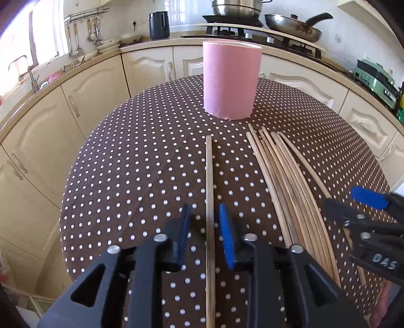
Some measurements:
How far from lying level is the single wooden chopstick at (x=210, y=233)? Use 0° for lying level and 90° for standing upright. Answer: 1 degree
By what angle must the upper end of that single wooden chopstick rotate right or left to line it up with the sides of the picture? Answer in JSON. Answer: {"turn": "right", "degrees": 1}
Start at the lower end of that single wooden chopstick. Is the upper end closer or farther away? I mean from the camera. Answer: farther away
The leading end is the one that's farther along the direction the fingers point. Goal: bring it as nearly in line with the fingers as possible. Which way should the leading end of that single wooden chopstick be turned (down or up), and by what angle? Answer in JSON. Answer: {"turn": "down", "degrees": 37}
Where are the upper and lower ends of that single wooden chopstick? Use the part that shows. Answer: (x=208, y=135) and (x=210, y=327)
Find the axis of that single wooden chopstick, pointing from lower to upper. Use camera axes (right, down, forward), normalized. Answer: [0.01, -0.78, 0.63]
